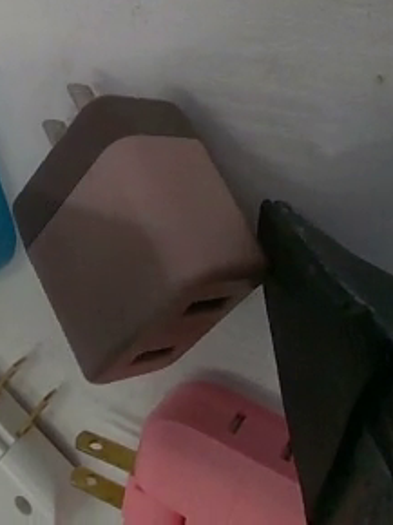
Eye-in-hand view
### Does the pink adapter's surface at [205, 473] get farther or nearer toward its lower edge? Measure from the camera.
farther

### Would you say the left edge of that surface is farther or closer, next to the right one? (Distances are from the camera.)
farther

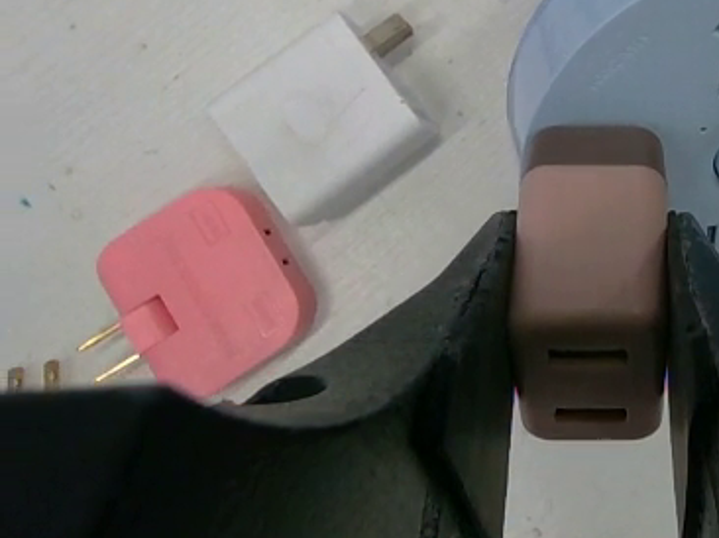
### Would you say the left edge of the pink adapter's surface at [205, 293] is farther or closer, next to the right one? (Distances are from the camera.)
farther

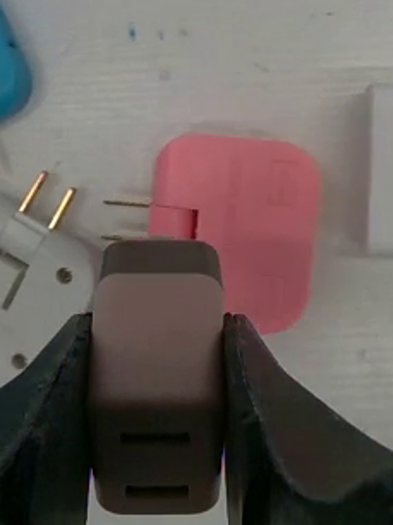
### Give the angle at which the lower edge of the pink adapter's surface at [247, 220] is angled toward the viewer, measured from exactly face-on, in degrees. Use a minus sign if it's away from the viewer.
-5

